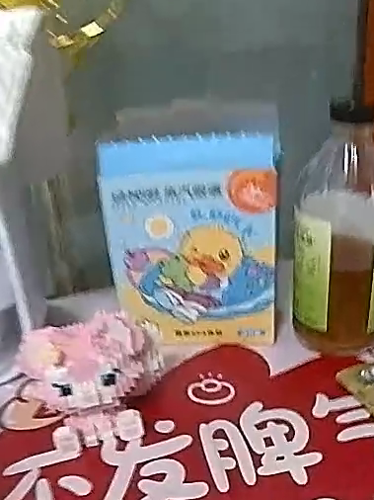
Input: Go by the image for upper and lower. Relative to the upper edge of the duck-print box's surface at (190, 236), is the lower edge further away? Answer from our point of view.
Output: Yes.
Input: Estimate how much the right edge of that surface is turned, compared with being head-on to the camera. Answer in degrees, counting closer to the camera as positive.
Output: 6
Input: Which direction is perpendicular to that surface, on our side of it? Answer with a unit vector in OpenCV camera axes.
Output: [-0.10, 0.41, -0.91]
